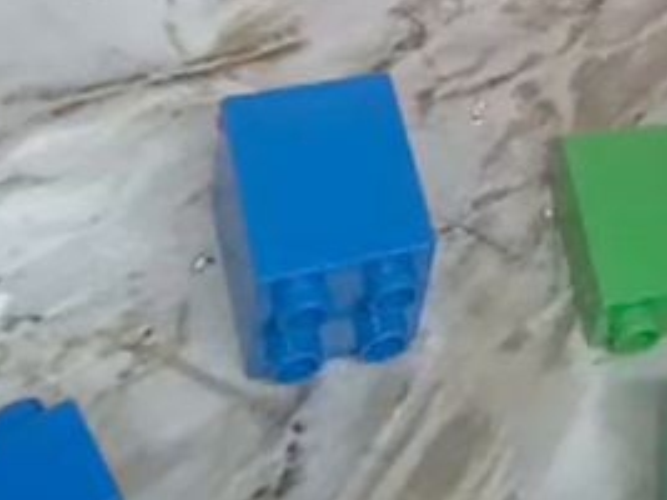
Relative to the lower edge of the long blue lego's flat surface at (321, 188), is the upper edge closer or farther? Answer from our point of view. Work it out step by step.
Normal (right, down, forward): x=0.06, y=-0.54, z=-0.84
Result: farther
